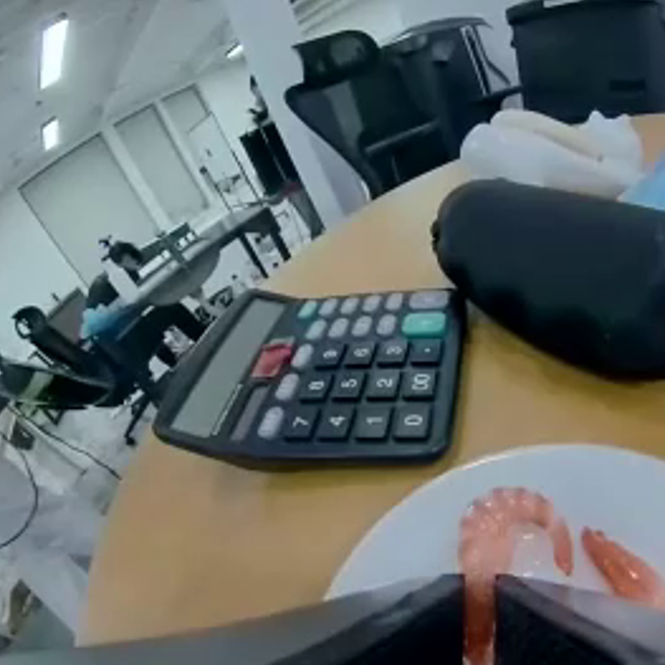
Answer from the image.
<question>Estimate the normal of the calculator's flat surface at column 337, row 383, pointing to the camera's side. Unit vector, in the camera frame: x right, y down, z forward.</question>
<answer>(-0.34, -0.75, -0.57)</answer>
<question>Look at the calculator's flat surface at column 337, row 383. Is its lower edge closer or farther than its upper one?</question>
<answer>closer</answer>
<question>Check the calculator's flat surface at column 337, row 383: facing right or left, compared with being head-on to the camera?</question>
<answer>left</answer>
